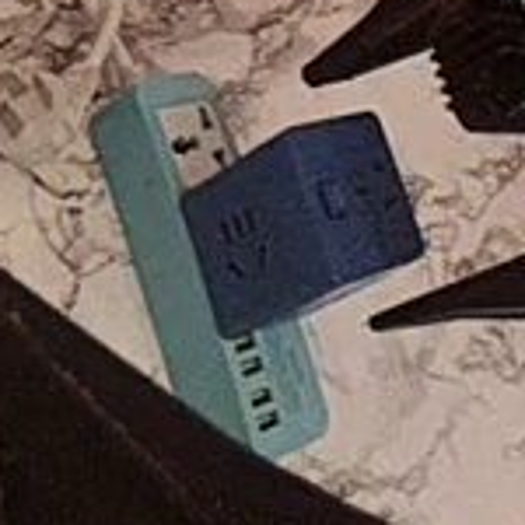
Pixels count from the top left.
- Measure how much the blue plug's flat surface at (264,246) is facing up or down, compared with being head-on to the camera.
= 11° down.
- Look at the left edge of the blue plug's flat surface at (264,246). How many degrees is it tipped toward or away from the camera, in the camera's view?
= 40° away from the camera.
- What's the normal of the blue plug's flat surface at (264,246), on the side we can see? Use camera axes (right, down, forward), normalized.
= [-0.63, 0.15, -0.76]
